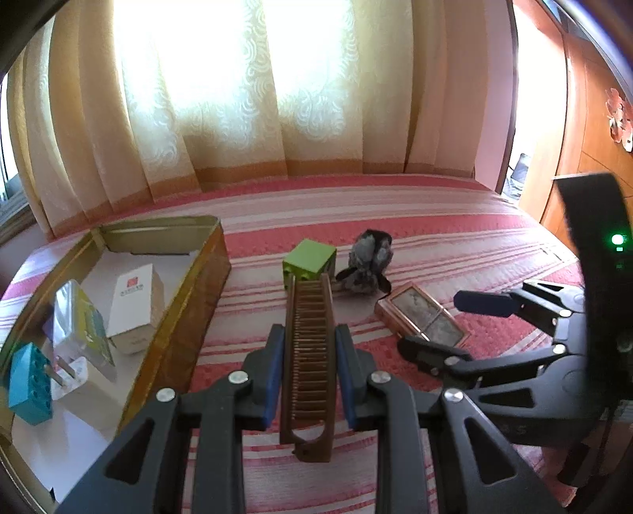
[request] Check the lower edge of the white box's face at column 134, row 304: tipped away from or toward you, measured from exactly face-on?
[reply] toward
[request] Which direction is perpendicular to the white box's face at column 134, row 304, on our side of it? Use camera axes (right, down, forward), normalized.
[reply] (0.04, -0.80, -0.60)
